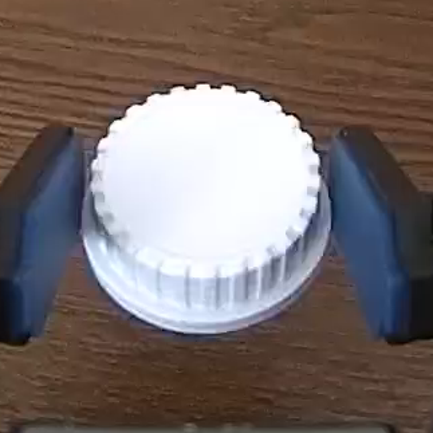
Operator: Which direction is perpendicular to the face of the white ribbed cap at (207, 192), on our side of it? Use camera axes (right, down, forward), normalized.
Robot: x=-0.05, y=-0.56, z=-0.83
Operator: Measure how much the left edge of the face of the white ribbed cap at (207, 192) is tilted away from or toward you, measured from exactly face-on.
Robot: 4° away from me
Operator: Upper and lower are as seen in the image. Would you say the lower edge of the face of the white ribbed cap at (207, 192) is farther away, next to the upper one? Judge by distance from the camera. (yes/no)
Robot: No
